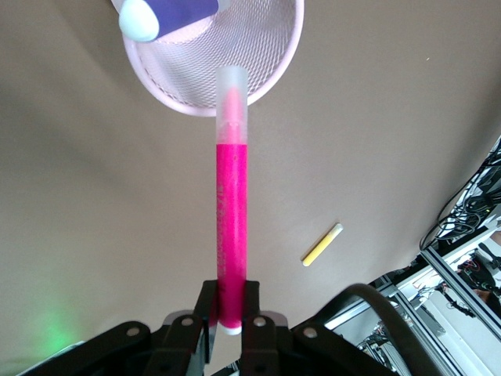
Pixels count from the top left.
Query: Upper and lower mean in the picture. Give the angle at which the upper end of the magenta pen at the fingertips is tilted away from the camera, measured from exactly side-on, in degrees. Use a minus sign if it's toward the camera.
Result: -10
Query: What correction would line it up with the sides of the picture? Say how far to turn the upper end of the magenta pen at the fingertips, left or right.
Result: 0 degrees
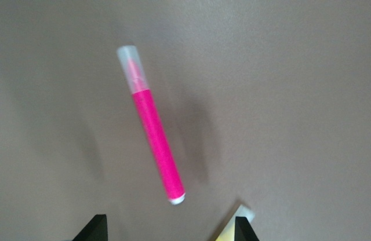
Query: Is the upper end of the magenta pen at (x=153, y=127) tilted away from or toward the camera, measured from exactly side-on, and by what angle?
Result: Away from the camera by 2 degrees
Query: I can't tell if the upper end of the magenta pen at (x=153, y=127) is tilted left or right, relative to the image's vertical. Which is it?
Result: Left
